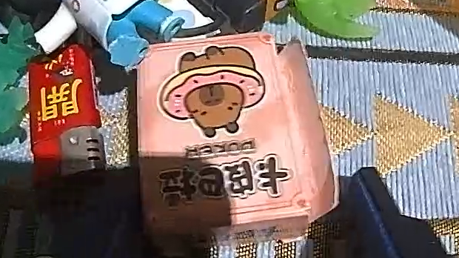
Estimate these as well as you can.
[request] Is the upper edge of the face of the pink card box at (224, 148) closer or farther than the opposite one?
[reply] farther
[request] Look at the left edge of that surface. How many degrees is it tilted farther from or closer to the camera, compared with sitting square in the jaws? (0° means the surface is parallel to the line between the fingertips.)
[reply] 1° closer to the camera
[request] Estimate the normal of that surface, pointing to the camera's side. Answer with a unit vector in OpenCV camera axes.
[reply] (-0.01, -0.36, -0.93)
